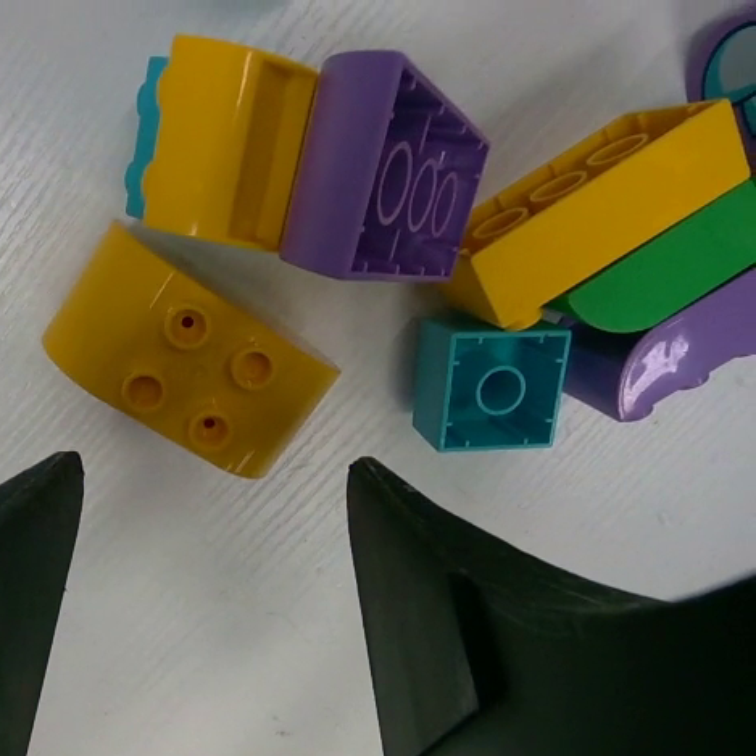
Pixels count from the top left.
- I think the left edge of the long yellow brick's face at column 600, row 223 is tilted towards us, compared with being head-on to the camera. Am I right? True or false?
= true
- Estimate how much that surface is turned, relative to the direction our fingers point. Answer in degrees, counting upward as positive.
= 32
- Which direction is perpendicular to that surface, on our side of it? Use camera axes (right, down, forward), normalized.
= (0.30, 0.28, -0.91)
